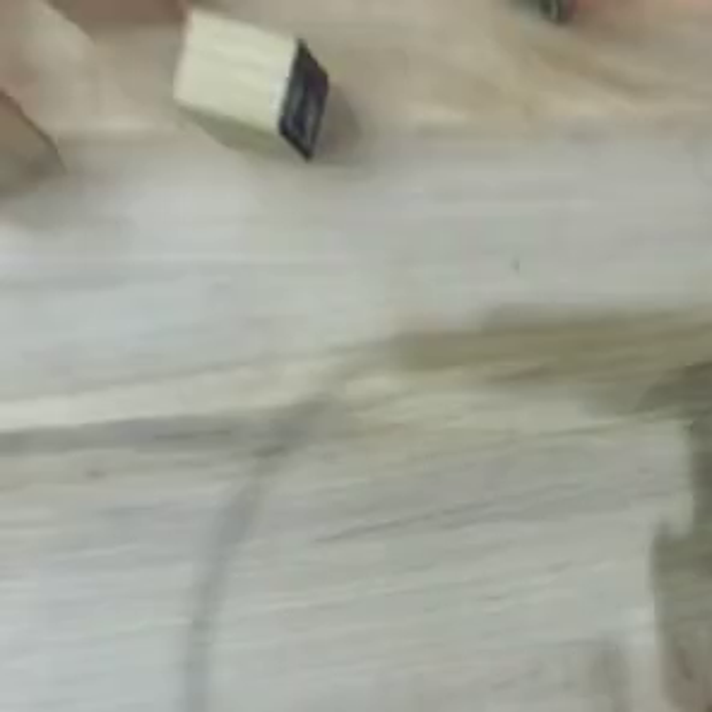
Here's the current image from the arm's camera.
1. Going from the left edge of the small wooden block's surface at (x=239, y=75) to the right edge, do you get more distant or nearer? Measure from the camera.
nearer
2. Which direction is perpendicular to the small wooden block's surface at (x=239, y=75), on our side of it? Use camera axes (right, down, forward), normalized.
[-0.31, -0.05, -0.95]
